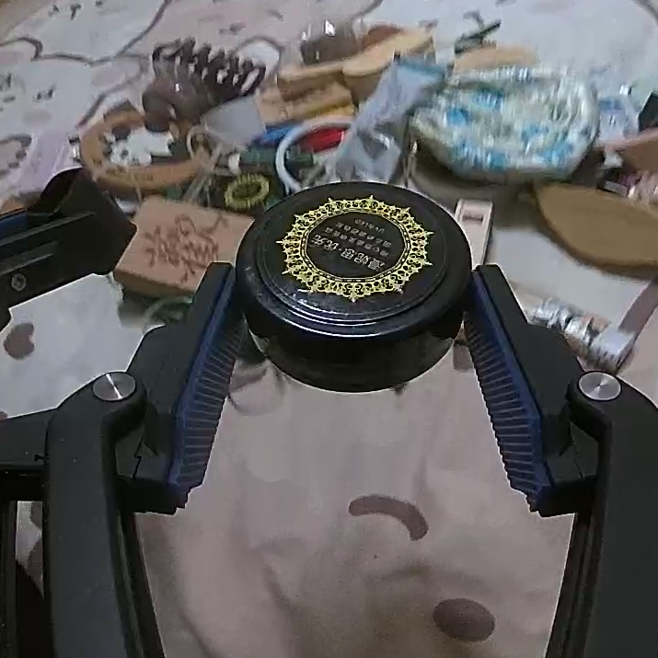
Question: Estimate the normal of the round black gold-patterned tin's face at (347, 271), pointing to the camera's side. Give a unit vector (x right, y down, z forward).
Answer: [-0.07, -0.58, -0.81]

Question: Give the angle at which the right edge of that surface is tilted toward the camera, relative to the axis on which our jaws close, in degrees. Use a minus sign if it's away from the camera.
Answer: 2

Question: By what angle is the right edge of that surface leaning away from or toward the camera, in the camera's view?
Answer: toward by 4°

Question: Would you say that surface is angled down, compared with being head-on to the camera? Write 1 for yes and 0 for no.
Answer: 0

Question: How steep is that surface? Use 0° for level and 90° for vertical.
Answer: 10°

